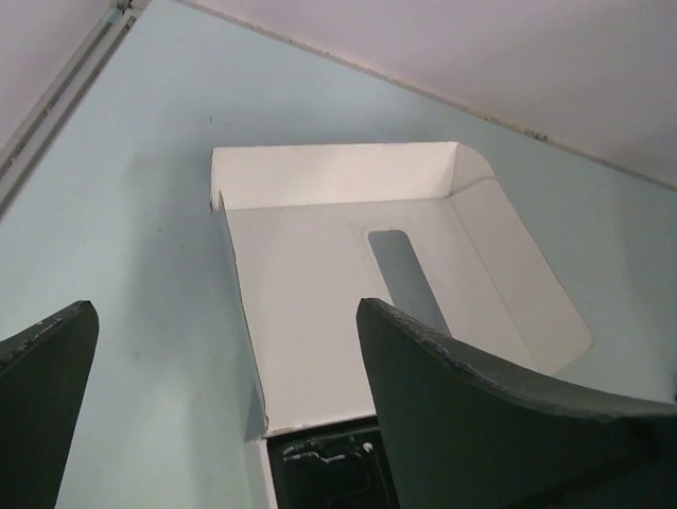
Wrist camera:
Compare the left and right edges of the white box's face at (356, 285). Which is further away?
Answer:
right
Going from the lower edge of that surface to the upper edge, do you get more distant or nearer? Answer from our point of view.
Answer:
more distant
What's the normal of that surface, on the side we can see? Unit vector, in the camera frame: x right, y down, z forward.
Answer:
(0.32, -0.54, -0.77)
